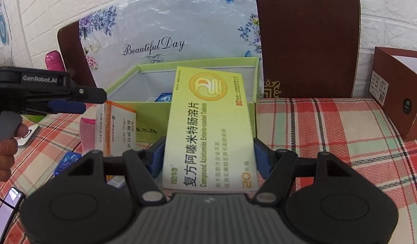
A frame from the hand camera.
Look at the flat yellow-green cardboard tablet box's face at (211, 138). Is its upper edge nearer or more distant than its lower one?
More distant.
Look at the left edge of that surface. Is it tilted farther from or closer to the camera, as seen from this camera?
Closer.
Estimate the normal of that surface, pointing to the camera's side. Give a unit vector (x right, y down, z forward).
[0.11, -0.57, -0.82]
